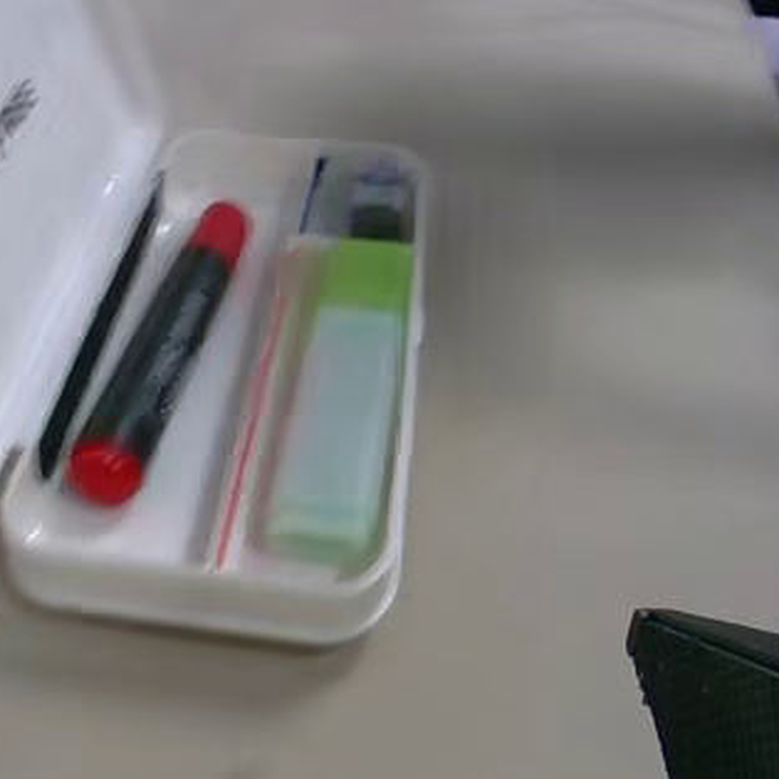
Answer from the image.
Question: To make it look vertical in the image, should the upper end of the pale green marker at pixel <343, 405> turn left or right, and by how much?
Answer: Turn it left by 10 deg

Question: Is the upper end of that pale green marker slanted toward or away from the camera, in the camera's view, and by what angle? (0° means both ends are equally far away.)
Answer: Away by 50 deg

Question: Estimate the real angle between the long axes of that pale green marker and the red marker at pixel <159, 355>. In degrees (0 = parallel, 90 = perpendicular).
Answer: 4 deg

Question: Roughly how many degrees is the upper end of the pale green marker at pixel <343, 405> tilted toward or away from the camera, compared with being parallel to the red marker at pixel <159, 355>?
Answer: Toward by 2 deg

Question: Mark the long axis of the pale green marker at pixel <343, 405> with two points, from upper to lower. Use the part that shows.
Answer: <372, 239> and <315, 563>

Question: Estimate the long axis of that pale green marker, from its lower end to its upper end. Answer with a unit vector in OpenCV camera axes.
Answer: [0.08, -0.65, 0.76]

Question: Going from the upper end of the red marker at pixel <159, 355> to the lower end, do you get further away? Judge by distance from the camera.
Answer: Nope

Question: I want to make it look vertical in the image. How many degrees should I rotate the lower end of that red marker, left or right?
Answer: Turn it right by 26 deg

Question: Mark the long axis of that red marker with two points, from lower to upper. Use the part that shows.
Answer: <88, 499> and <233, 204>

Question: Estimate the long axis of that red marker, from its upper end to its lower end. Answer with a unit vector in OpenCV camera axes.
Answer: [-0.13, 0.61, -0.78]

